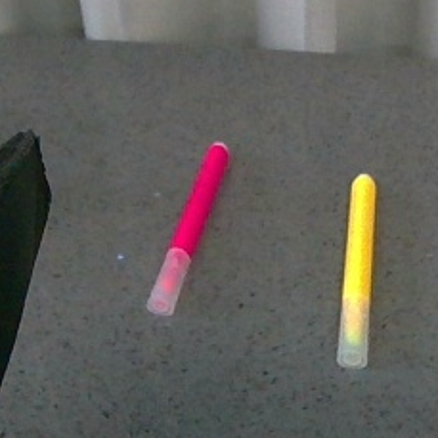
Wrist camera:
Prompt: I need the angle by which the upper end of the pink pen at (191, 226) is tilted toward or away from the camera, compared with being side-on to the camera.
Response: 36 deg away from the camera

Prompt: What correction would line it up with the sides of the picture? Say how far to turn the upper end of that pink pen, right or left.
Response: turn it 21 deg left

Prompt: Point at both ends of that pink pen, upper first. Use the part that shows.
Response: (223, 143) and (156, 314)

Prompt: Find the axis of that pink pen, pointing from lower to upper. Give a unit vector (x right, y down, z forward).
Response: x=0.27, y=-0.75, z=0.60

